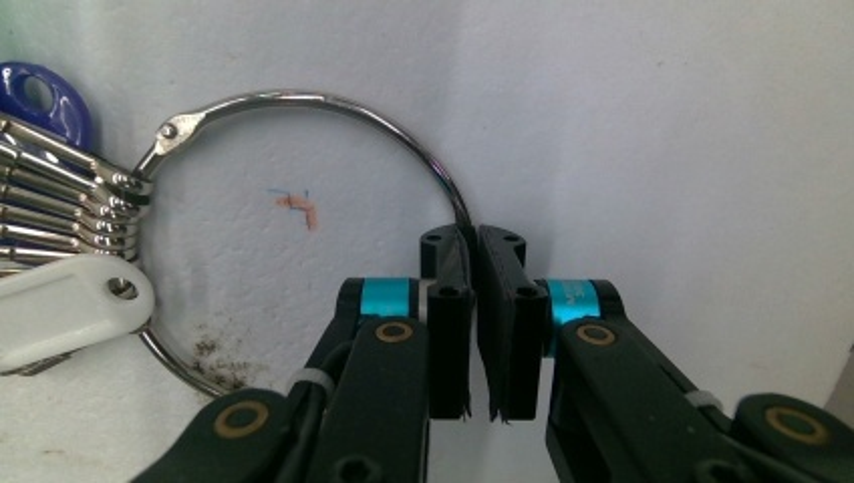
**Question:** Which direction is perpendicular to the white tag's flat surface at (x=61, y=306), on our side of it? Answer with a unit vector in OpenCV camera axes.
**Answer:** [0.09, 0.42, -0.90]

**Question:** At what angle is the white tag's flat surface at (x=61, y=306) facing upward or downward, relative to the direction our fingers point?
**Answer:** Down by 7°.

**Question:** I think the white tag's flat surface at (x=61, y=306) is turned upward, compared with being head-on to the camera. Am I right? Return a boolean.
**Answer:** False

